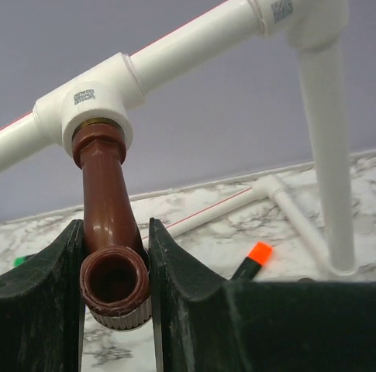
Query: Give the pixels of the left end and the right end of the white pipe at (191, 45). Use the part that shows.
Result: (135, 74) and (256, 12)
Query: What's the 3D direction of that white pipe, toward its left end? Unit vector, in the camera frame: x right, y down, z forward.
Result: (-0.90, 0.43, -0.04)
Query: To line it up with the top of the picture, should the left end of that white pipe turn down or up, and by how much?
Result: turn it 27° up
